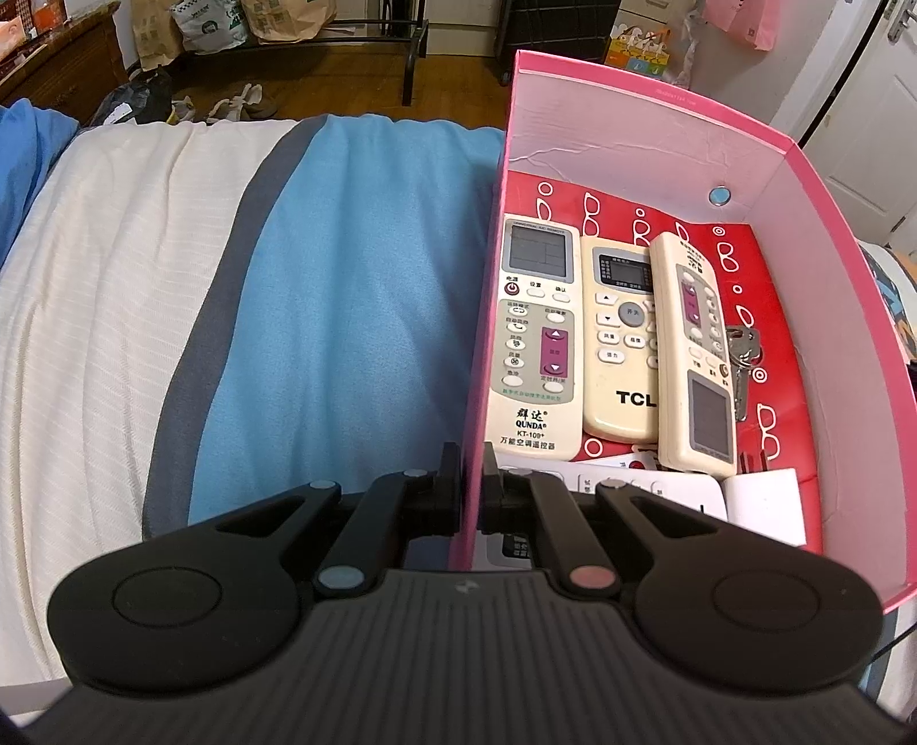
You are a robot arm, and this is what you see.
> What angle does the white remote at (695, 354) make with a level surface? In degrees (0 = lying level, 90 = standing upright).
2°
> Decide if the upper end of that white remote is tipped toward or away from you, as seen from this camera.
away
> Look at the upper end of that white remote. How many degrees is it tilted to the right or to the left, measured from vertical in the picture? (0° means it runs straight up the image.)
6° left
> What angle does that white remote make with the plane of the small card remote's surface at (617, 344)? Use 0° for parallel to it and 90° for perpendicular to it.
1°
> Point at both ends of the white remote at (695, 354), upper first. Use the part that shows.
(675, 230) and (702, 479)
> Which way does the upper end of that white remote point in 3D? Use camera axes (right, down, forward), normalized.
x=0.16, y=-0.89, z=0.42
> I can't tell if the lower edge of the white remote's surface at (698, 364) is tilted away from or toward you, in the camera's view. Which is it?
toward
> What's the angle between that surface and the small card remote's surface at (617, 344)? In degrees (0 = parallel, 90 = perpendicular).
24°
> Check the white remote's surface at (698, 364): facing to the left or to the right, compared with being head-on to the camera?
right
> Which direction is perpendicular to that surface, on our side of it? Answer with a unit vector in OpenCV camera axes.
x=0.37, y=-0.34, z=-0.86
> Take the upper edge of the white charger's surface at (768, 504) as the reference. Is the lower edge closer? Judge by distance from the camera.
yes
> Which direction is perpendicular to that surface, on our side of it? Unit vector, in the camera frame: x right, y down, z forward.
x=-0.05, y=-0.55, z=-0.83
